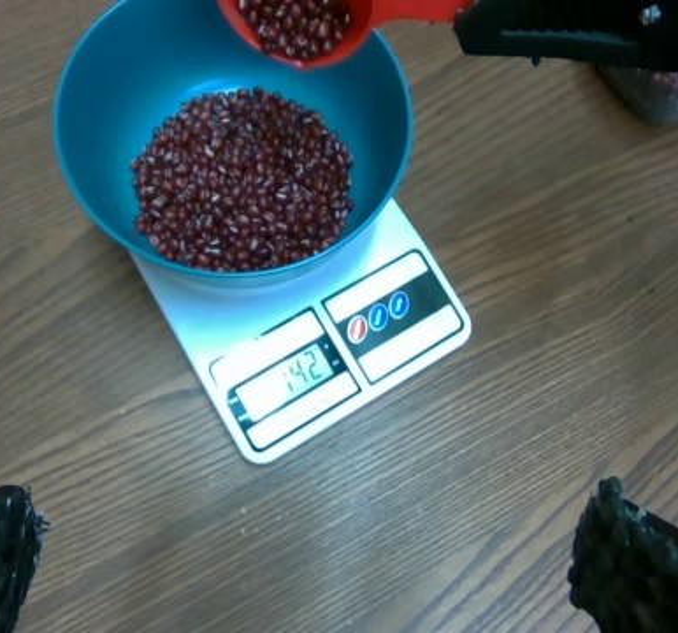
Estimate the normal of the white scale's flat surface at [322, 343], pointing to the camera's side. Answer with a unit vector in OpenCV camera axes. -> (0.14, -0.20, -0.97)
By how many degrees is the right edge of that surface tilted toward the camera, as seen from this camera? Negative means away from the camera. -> -7
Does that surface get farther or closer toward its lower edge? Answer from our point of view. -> closer
